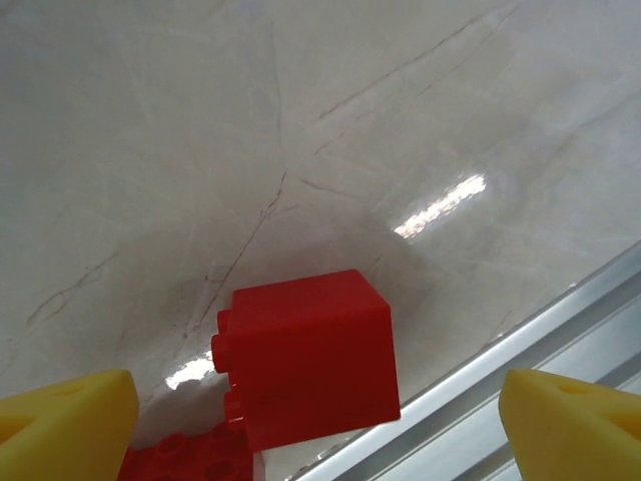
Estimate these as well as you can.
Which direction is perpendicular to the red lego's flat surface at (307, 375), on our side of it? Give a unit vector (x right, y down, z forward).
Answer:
[0.14, 0.18, -0.97]
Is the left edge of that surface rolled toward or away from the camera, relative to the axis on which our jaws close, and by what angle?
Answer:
7° toward
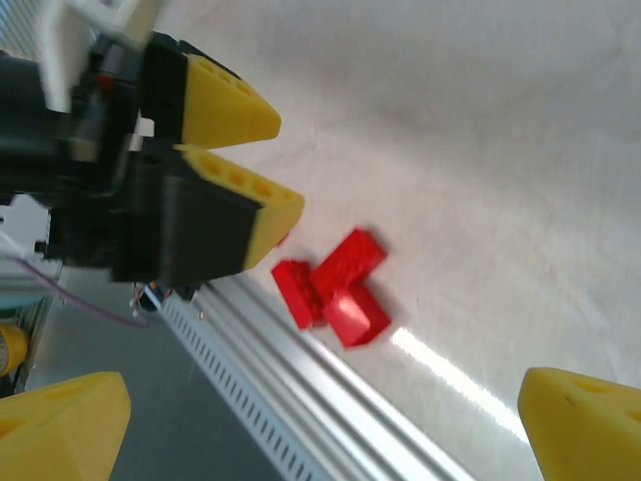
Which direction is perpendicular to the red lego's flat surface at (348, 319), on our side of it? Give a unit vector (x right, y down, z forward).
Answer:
[-0.61, -0.16, -0.77]
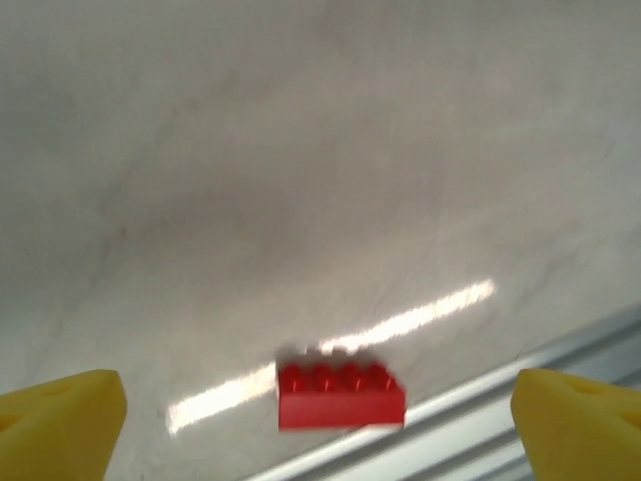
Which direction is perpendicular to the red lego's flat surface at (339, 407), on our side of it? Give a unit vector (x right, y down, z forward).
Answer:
[0.13, 0.05, -0.99]
